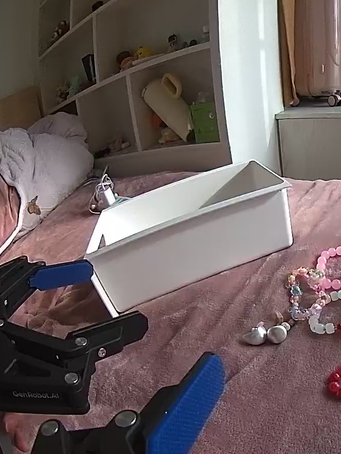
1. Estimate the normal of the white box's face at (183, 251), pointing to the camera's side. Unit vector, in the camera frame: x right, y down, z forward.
[0.08, 0.44, -0.90]
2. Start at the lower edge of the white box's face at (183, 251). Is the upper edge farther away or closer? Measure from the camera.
Closer
